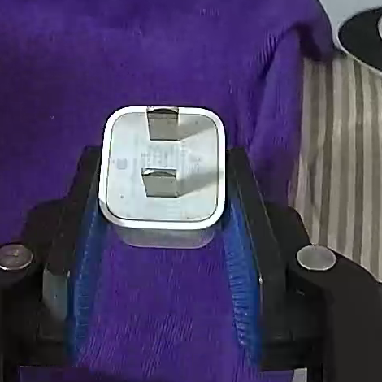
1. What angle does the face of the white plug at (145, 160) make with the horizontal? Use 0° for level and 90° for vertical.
3 degrees
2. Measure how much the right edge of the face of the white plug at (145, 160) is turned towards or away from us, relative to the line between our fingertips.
away by 2 degrees
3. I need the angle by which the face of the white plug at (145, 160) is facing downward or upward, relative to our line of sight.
up by 24 degrees
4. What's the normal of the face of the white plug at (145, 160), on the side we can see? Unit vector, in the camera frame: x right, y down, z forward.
x=0.09, y=-0.35, z=-0.93
